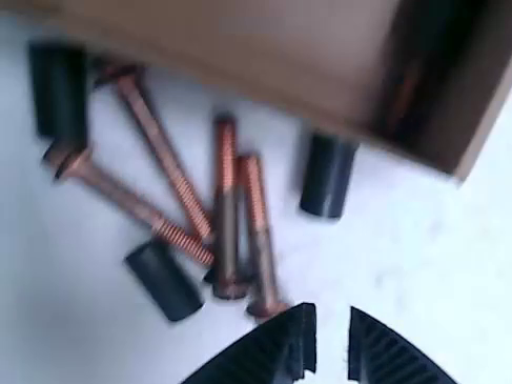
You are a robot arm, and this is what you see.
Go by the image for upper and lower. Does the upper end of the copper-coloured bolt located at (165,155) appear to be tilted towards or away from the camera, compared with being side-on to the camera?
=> Towards.
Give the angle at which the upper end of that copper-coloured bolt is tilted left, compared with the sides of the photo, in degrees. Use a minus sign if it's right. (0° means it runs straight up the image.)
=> 28
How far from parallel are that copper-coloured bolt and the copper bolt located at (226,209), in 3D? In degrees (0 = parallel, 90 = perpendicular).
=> 26 degrees.
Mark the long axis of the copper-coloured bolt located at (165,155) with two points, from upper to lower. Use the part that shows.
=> (113,59) and (211,240)
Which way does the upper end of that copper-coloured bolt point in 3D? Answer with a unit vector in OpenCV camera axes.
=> (-0.40, -0.88, -0.28)
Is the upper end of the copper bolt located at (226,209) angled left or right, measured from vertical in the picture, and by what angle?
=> 0 degrees.
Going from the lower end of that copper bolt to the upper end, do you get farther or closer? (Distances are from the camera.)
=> Closer.
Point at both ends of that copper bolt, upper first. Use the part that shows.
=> (226,117) and (225,299)
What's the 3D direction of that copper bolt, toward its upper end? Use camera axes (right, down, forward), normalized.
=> (0.03, -0.98, -0.17)
